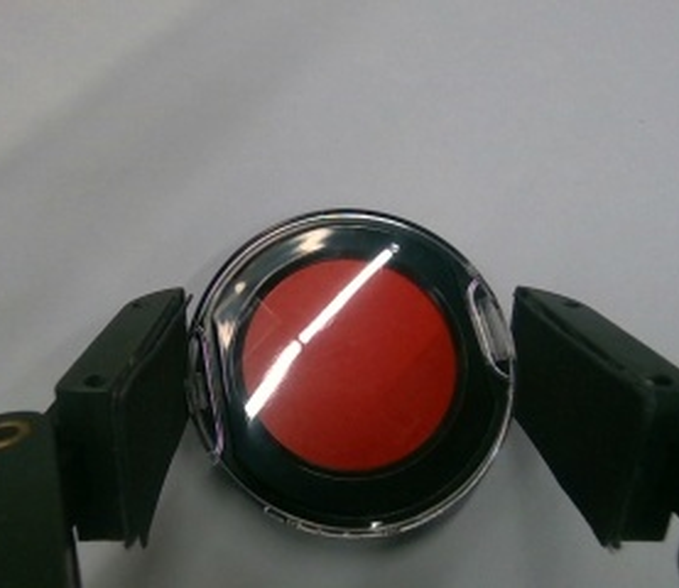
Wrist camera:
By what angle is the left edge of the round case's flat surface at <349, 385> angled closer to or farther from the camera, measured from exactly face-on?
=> 7° closer
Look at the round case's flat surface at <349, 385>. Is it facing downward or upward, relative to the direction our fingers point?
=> up
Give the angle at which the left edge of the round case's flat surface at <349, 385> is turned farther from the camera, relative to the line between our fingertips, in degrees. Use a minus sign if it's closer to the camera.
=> -1
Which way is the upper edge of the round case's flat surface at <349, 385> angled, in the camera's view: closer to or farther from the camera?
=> farther
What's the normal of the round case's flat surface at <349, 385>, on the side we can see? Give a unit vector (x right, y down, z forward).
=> x=0.11, y=-0.32, z=-0.94
